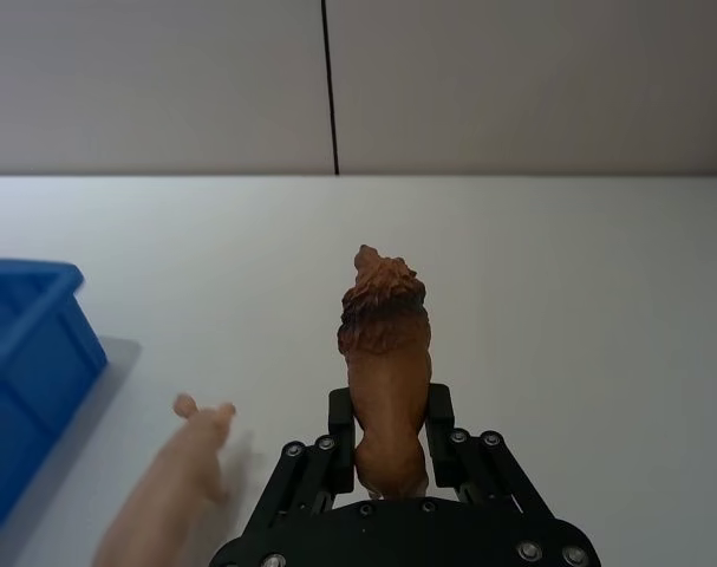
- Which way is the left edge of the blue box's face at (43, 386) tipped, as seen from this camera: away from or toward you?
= toward
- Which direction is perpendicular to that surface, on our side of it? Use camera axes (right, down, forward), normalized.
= (1.00, 0.06, -0.04)
